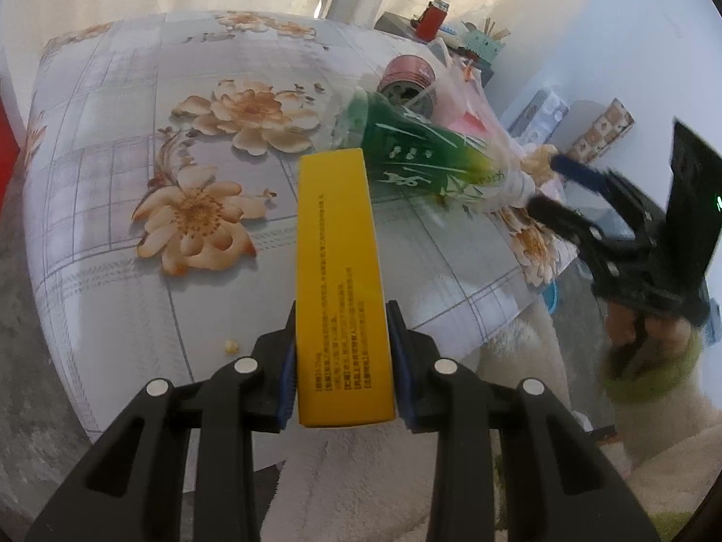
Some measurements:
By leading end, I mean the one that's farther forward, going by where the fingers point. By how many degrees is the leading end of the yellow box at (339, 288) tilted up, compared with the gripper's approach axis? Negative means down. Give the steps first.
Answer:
Ends: upper (330, 150); lower (349, 426)
Axis, lower to upper (right, down, forward): x=-0.09, y=-0.91, z=0.40
Fingers: x=-0.08, y=-0.36, z=0.93
Result: 45
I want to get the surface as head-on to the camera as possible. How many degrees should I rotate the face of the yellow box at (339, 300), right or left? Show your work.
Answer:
Normal (right, down, forward): x=0.00, y=-0.40, z=-0.92
Result: Turn it 4° right.
